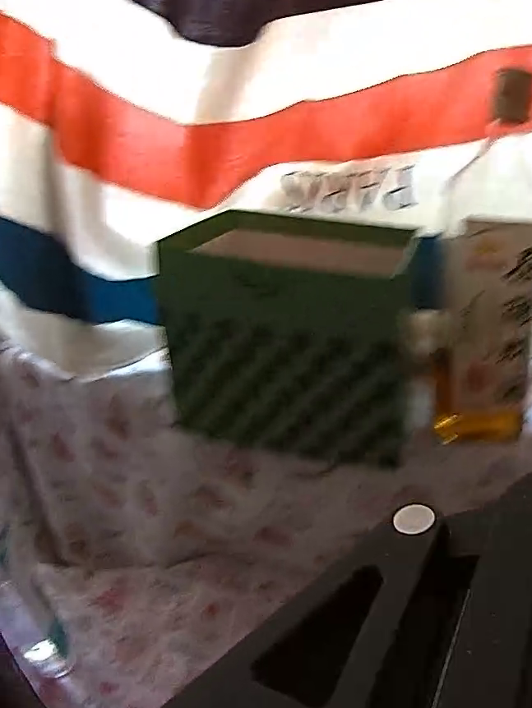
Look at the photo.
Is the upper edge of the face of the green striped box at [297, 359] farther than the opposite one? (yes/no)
No.
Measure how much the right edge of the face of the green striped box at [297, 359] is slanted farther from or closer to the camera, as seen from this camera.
20 degrees closer to the camera.
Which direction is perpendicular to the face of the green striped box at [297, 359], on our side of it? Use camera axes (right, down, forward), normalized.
(-0.36, 0.43, -0.83)
